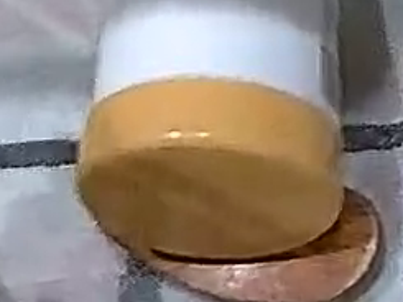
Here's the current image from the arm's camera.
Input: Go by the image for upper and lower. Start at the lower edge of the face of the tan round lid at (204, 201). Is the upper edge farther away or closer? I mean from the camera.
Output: Closer.
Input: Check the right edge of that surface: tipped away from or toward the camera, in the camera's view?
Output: Toward.
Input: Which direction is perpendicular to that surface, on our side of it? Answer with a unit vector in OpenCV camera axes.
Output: x=-0.09, y=0.86, z=-0.50
